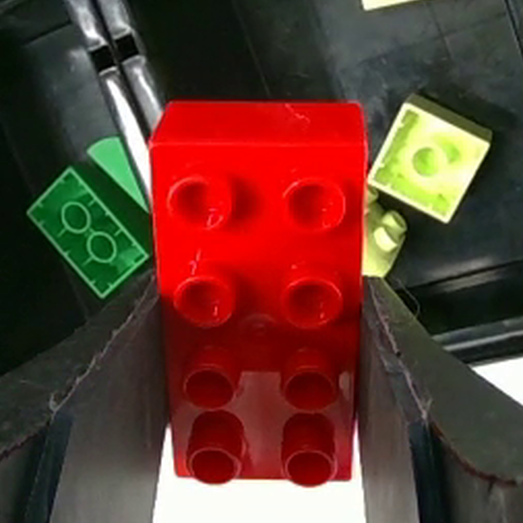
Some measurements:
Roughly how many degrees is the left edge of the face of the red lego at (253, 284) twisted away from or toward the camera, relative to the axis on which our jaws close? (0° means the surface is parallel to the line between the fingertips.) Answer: 2° away.
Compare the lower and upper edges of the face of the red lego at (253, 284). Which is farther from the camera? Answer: Lower.
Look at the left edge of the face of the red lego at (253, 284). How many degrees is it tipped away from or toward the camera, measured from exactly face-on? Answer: 6° away.
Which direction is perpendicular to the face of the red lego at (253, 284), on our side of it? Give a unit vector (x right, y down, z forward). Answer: [-0.08, 0.48, -0.87]
